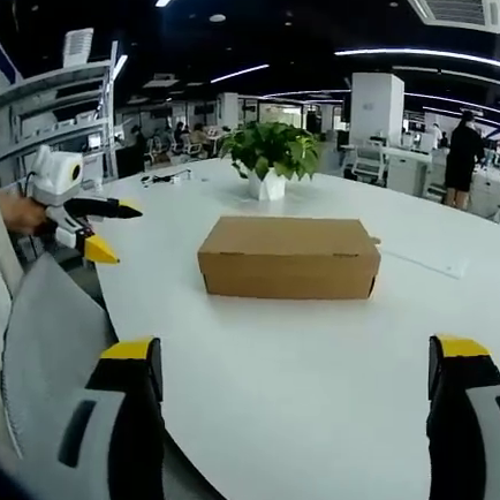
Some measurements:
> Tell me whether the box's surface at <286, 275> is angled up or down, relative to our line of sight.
Down.
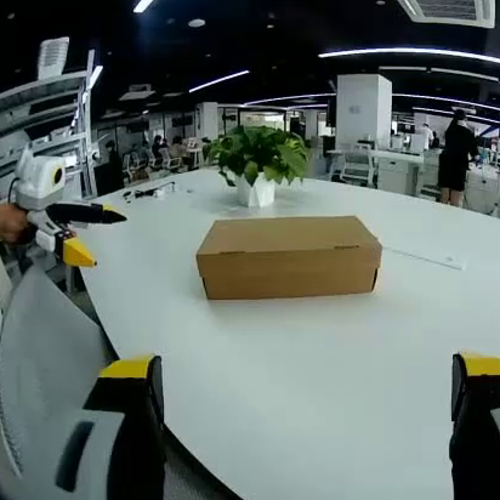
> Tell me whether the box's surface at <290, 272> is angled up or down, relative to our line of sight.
Down.
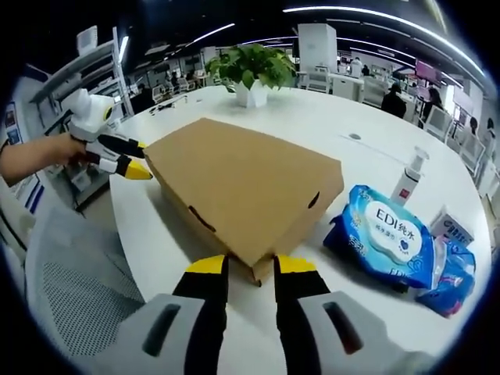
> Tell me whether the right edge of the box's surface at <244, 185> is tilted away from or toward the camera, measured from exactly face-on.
Toward.
